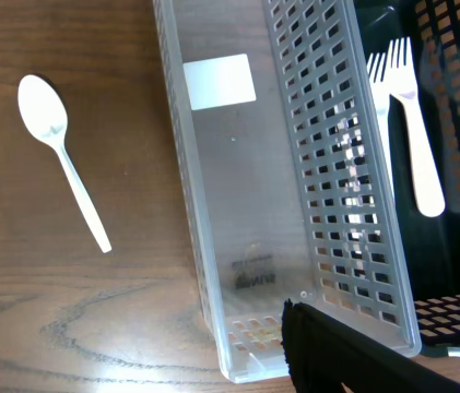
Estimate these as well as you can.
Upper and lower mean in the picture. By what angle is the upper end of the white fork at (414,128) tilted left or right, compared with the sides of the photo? 13° left
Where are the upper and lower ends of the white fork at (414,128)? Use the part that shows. (393,40) and (435,216)
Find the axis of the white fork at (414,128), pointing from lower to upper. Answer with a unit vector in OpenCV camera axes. [-0.19, -0.98, 0.00]
